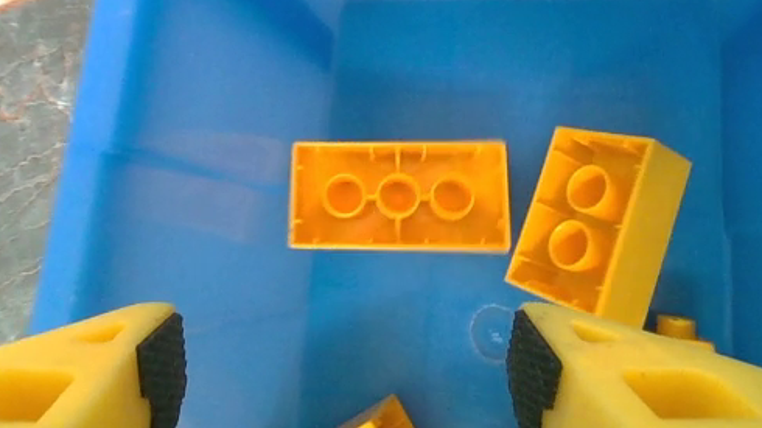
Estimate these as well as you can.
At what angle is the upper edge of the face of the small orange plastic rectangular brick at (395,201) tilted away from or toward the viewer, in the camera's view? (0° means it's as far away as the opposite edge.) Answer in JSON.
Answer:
{"direction": "away", "degrees": 4}
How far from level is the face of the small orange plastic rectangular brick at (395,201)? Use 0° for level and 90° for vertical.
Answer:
4°
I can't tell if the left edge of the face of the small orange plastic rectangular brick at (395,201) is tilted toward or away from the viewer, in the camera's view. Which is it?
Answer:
away
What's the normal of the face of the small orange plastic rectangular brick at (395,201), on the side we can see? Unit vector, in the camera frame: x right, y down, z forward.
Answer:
(-0.18, -0.04, -0.98)
